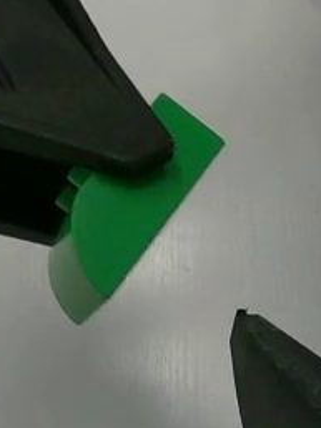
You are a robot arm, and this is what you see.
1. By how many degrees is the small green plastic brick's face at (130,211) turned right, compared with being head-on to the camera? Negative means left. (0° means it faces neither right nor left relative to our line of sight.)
10
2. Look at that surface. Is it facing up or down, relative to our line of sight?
Up
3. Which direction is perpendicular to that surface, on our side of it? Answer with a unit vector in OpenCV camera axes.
x=0.21, y=-0.32, z=-0.92
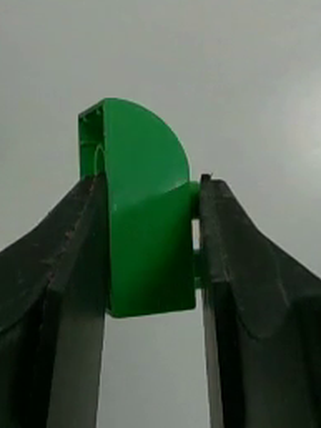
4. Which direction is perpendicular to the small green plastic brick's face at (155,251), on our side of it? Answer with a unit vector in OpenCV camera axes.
x=0.35, y=-0.15, z=-0.92
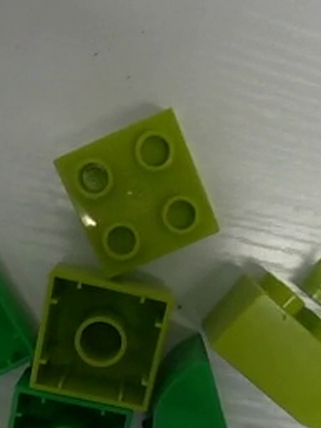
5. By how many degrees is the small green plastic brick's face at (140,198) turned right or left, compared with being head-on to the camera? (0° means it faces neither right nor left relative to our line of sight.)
Left by 5 degrees
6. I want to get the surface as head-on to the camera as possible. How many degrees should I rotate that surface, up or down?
Turn it up by 2 degrees
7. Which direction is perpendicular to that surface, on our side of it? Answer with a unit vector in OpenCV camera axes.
x=-0.06, y=0.05, z=-1.00
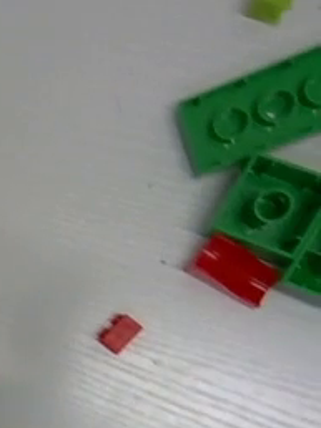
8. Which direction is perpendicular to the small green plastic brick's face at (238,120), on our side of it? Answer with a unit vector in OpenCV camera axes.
x=0.04, y=-0.24, z=-0.97
